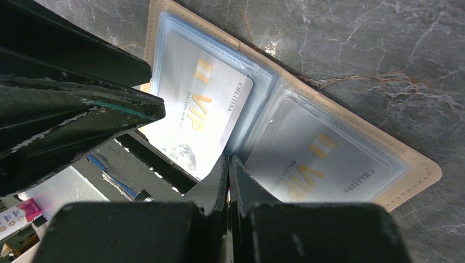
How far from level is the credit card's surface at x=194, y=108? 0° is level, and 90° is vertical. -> 1 degree
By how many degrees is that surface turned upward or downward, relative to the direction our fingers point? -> up by 21 degrees
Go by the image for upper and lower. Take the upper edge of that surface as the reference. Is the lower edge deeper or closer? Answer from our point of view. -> deeper
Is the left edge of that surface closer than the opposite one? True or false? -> false
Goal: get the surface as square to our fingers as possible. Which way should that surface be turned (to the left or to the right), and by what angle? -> turn it right by 32 degrees
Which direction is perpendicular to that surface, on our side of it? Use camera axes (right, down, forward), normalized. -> (-0.50, 0.43, -0.75)
